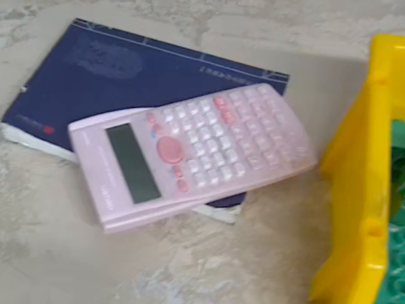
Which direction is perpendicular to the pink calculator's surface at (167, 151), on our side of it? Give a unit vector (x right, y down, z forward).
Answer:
[0.18, -0.62, -0.76]
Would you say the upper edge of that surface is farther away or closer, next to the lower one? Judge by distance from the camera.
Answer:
farther away
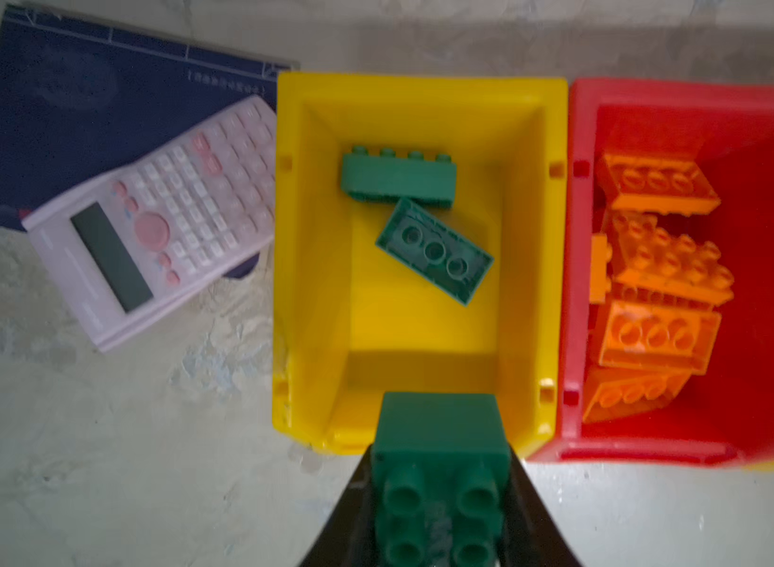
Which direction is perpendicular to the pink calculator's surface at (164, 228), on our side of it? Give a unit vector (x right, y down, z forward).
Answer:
[-0.11, 0.05, -0.99]
